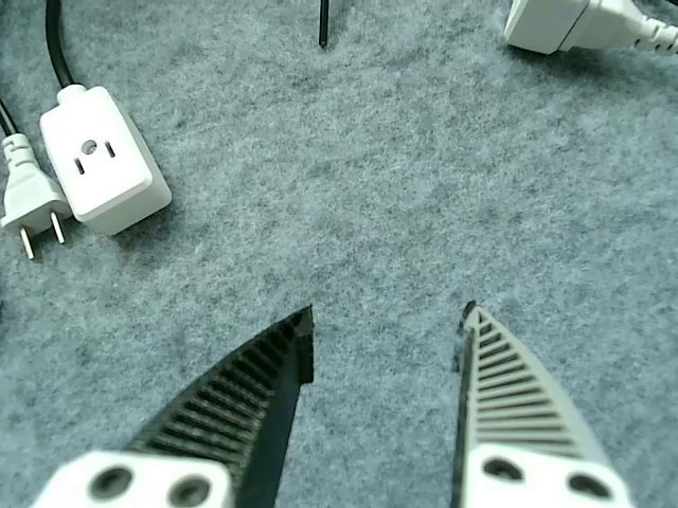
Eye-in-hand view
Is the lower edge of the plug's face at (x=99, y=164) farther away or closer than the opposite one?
Closer

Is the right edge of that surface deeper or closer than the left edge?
Closer

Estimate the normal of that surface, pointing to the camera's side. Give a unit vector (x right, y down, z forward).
(-0.09, -0.29, -0.95)

